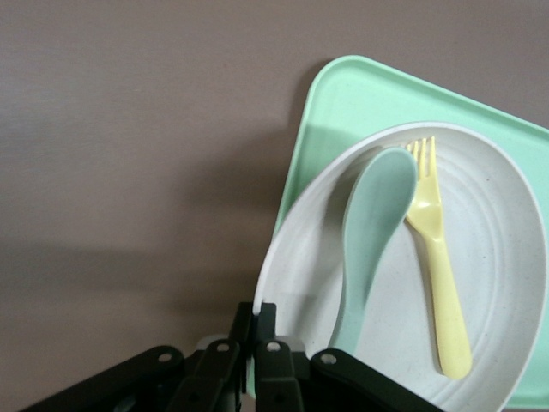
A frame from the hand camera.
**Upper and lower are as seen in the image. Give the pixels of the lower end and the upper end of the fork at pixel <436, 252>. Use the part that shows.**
<459, 379> and <416, 140>

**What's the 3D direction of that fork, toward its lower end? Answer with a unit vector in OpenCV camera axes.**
x=0.28, y=0.94, z=0.21

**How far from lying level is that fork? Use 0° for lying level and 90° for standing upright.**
1 degree.

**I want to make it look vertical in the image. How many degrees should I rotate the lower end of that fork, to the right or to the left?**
Turn it left by 10 degrees.

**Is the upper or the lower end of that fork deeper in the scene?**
Lower.

